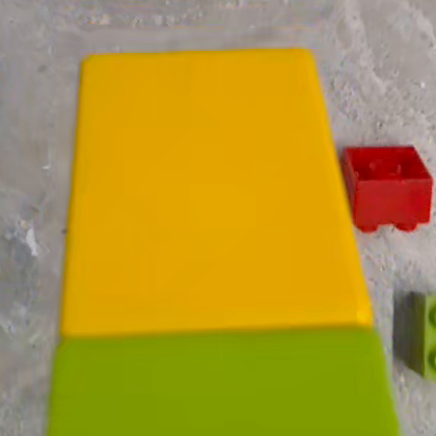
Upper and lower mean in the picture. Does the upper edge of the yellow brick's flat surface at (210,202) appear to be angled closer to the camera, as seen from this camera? Nope
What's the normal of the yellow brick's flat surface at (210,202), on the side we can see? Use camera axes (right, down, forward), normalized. x=-0.01, y=-0.58, z=-0.81
